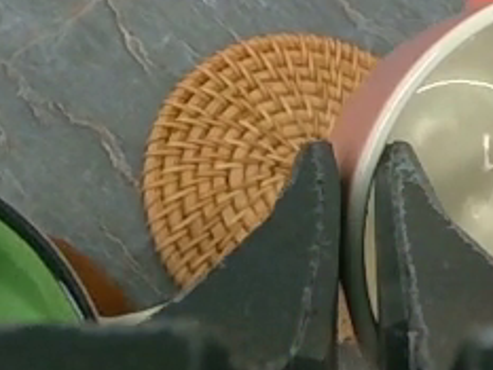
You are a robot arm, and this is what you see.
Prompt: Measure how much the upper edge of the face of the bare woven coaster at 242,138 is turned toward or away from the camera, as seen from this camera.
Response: away by 15 degrees

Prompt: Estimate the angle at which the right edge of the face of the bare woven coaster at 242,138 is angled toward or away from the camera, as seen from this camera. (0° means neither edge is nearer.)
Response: away by 8 degrees

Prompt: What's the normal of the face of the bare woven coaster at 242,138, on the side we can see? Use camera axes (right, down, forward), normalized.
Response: (0.14, -0.22, -0.97)

